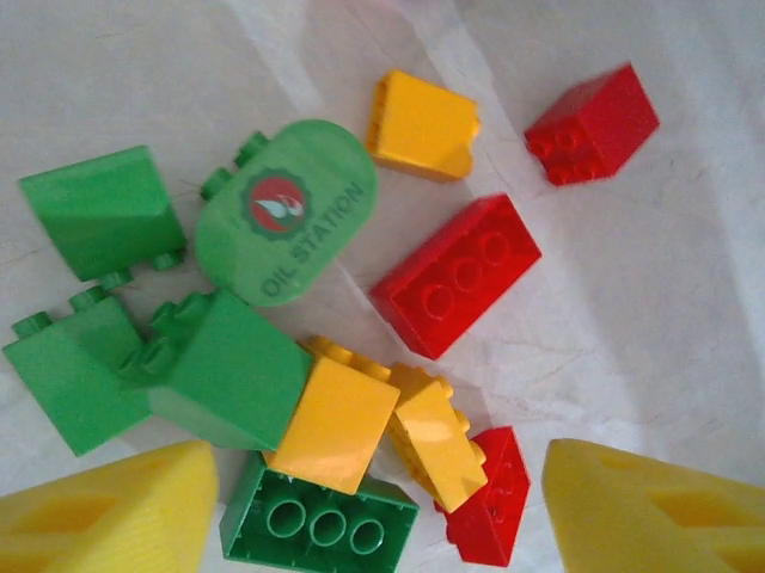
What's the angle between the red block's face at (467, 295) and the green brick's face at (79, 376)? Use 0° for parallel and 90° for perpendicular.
8 deg

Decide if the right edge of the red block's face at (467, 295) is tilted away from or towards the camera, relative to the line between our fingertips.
away from the camera

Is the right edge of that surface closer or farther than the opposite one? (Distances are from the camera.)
farther

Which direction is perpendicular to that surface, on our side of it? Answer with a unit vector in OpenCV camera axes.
(0.31, -0.06, -0.95)

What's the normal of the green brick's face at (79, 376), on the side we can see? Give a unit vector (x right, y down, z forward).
(0.40, 0.04, -0.91)

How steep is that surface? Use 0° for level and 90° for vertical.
1 deg

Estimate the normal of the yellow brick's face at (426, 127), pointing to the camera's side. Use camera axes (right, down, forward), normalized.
(0.40, 0.07, -0.91)

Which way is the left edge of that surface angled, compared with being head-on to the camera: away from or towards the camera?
towards the camera

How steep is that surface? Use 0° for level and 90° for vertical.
1 deg

